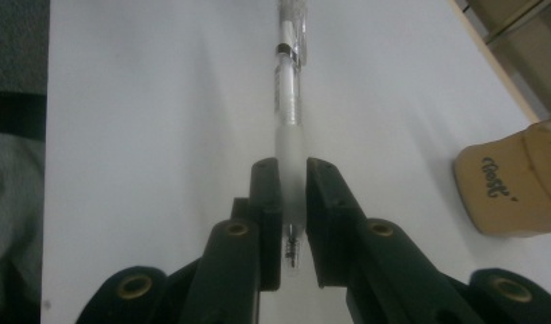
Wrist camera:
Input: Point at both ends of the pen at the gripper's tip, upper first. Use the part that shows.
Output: (286,0) and (294,274)
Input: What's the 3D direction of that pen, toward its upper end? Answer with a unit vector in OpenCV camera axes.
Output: x=-0.01, y=-0.94, z=0.33
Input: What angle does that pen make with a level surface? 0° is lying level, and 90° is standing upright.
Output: 8 degrees
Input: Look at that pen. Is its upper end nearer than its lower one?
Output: no
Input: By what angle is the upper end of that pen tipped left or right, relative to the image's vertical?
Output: 2 degrees left
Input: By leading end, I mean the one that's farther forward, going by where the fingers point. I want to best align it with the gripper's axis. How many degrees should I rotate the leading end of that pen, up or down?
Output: turn it 53 degrees down
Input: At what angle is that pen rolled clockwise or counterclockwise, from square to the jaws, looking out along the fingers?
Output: 0 degrees
